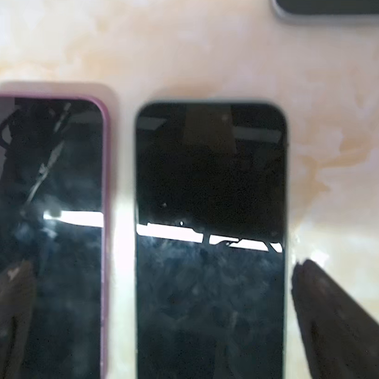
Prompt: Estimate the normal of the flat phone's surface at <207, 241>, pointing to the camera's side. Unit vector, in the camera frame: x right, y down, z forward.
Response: [-0.05, 0.31, -0.95]

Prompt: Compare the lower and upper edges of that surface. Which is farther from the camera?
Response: Lower.

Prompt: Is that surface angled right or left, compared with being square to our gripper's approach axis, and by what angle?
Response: 9 deg left.

